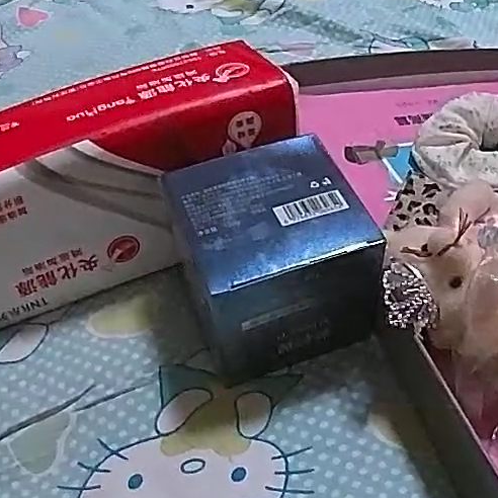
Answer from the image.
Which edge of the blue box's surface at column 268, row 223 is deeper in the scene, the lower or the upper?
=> Upper.
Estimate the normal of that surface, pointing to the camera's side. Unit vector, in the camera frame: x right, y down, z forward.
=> [-0.04, -0.65, -0.76]
